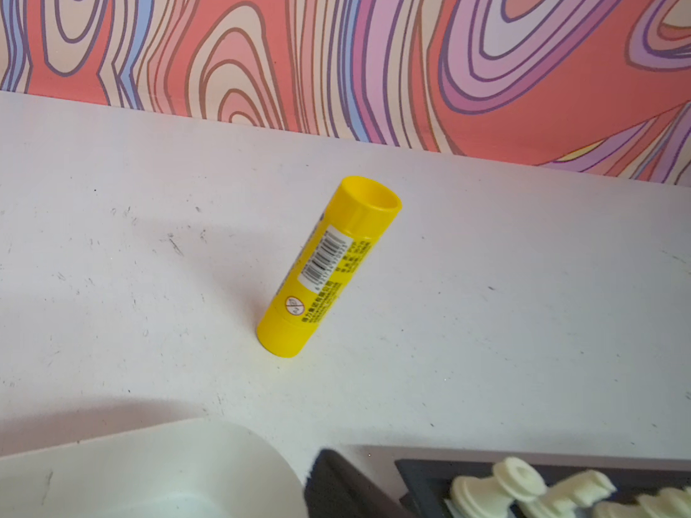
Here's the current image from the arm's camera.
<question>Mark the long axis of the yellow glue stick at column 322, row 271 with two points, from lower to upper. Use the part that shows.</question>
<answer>column 270, row 351 and column 379, row 183</answer>
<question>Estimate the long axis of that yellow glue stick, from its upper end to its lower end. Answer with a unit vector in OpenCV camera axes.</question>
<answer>x=-0.47, y=0.74, z=0.48</answer>
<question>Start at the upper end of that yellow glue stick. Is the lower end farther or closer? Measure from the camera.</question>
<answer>farther</answer>
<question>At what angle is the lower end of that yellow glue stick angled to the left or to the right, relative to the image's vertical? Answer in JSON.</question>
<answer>{"direction": "left", "degrees": 33}</answer>
